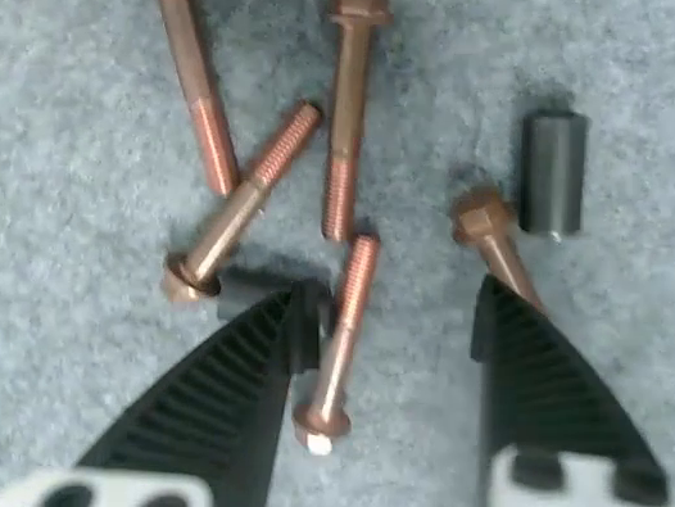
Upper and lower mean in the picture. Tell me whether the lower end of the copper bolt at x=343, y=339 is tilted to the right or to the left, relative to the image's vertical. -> Left.
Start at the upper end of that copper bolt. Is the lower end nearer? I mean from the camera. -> No.
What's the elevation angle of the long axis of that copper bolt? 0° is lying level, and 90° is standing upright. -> 4°.
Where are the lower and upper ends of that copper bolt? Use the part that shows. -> x=314, y=453 and x=370, y=236
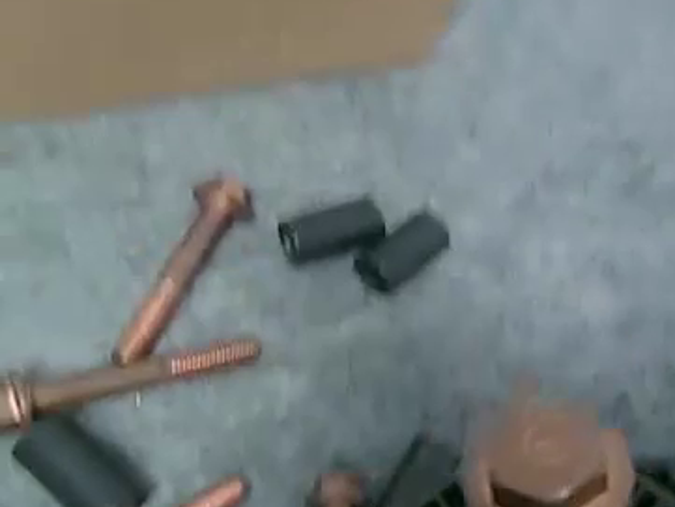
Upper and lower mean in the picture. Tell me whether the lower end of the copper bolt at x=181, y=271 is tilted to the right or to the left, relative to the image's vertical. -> Left.
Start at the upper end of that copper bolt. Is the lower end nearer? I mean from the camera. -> Yes.
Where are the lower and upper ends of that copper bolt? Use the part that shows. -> x=122, y=365 and x=237, y=180
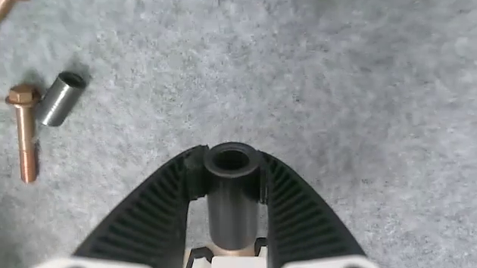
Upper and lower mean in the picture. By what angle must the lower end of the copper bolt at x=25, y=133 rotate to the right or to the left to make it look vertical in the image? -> Turn it 4° left.
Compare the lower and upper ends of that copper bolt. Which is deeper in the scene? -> Lower.
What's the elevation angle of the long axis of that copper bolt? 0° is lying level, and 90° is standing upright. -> 7°.
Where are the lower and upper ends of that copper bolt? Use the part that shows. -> x=29, y=182 and x=22, y=84
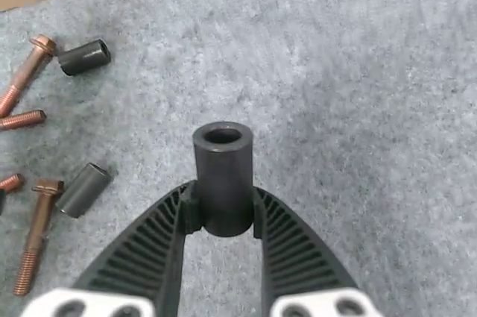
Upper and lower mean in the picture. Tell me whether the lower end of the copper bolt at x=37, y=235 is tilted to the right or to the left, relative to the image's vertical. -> Left.
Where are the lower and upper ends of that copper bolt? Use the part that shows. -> x=22, y=295 and x=51, y=179
